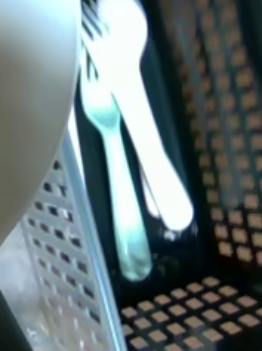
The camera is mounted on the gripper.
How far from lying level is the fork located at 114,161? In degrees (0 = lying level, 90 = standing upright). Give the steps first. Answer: Ends: lower 143,280; upper 86,48
Axis, upper to lower (right, down, forward): [0.21, 0.96, 0.20]
Up: [0.49, 0.08, -0.87]
Result: 0 degrees
